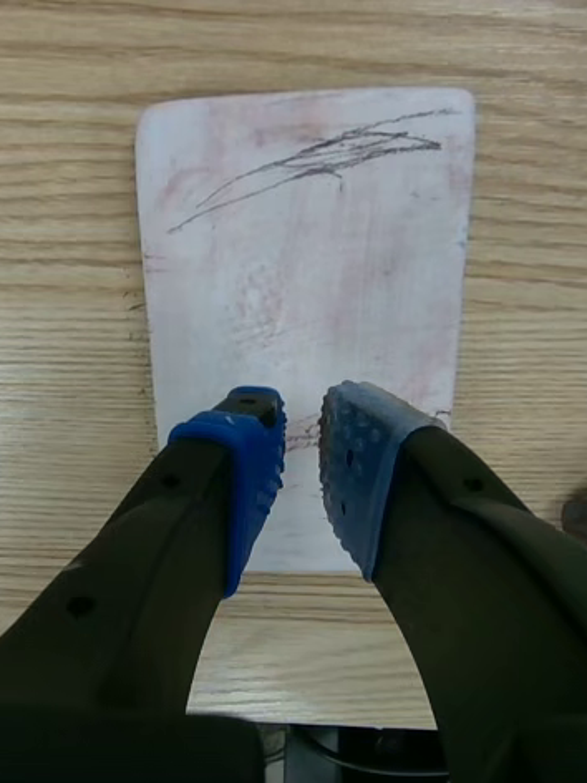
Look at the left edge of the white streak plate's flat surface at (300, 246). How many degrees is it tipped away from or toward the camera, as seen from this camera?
2° toward
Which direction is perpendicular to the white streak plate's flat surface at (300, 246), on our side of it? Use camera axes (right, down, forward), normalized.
x=0.03, y=0.35, z=-0.94
